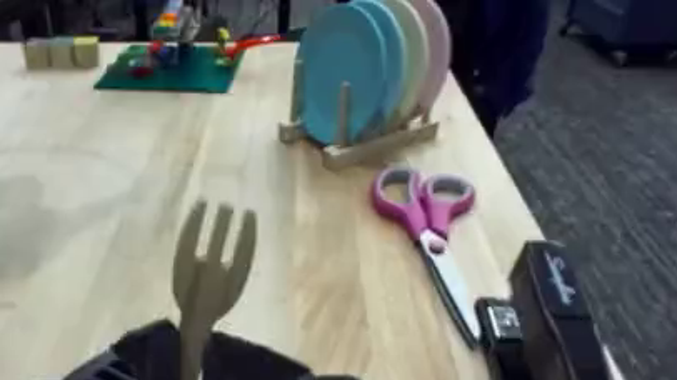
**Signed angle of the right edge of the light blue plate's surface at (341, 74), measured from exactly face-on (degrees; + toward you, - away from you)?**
43

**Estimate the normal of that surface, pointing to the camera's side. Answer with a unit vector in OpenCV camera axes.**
x=-0.68, y=0.13, z=-0.72

